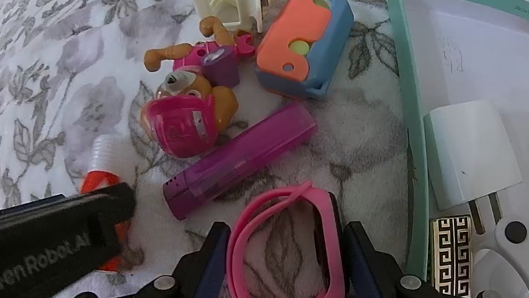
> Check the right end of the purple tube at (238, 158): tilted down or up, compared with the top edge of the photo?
Up.
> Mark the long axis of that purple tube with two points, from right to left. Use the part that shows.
(310, 113) and (167, 205)
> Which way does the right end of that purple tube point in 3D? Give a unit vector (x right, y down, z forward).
(0.84, -0.54, 0.06)
